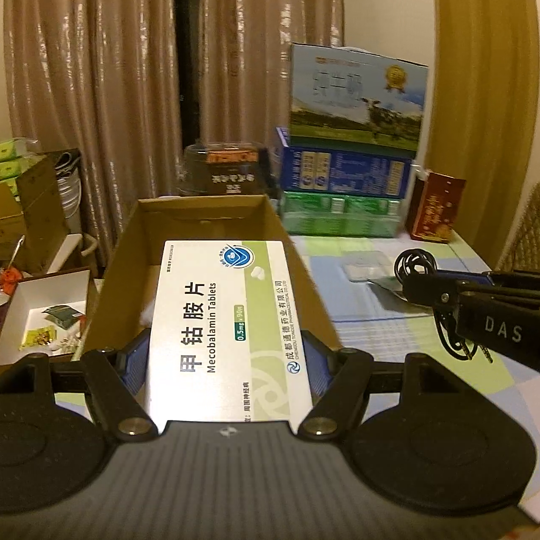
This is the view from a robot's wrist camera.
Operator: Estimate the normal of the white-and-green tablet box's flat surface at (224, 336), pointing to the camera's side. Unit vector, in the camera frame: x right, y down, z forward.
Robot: [0.13, -0.67, -0.73]
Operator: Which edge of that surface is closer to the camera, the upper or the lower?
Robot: lower
